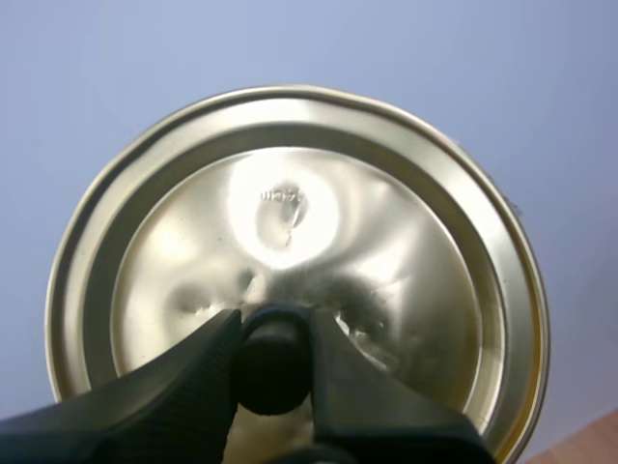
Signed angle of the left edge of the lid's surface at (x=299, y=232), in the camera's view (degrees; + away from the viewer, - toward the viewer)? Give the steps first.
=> Normal (right, down, forward): [-0.08, 0.02, -1.00]
Result: 6
